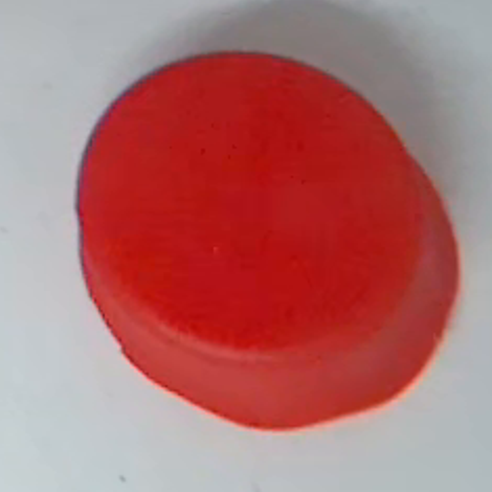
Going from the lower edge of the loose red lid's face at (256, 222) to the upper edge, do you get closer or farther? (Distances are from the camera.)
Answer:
Farther.
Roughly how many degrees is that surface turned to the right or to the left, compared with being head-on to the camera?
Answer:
3° to the left.
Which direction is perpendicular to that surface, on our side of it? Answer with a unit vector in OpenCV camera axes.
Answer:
(-0.06, -0.29, -0.96)
